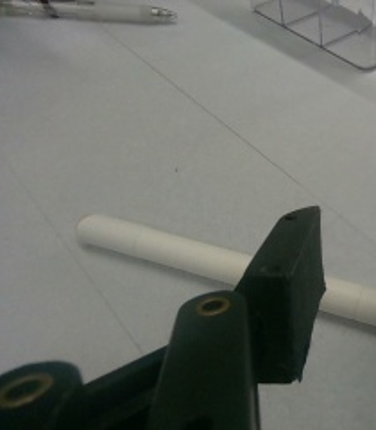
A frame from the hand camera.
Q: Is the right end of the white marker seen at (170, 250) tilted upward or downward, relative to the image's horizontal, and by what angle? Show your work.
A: Ends: right (248, 273); left (77, 224)
Result: 16 degrees down.
